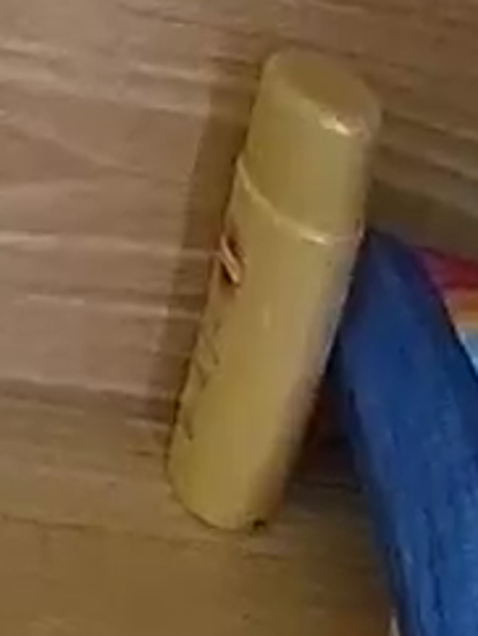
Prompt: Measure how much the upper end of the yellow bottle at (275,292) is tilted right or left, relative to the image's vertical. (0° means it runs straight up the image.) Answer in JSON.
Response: {"direction": "right", "degrees": 14}

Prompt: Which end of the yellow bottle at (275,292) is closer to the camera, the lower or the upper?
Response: The upper end

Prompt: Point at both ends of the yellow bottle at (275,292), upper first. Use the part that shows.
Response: (327,57) and (212,524)

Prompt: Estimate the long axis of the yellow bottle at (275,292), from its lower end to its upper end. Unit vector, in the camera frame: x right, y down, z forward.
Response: (0.23, -0.86, -0.46)

